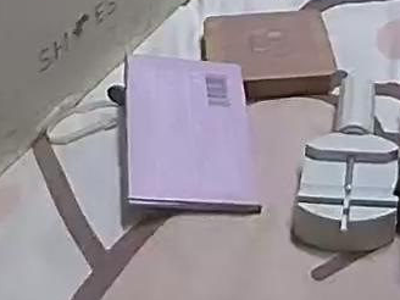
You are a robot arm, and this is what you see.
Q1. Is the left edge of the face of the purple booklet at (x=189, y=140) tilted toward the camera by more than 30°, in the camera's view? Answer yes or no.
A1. no

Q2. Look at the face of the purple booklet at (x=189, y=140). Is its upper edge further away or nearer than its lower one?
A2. further away

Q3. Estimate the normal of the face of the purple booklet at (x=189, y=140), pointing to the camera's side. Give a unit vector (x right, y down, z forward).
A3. x=0.21, y=-0.58, z=-0.79

